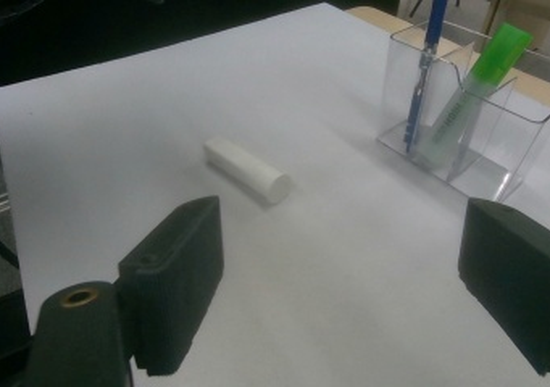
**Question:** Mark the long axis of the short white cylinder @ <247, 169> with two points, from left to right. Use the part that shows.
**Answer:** <206, 142> and <287, 194>

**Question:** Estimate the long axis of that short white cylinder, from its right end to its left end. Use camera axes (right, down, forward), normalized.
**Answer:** x=-0.69, y=-0.45, z=0.57

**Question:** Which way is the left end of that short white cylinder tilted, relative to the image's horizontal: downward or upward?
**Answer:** Up

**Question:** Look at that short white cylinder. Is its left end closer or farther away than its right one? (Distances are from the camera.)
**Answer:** Farther away

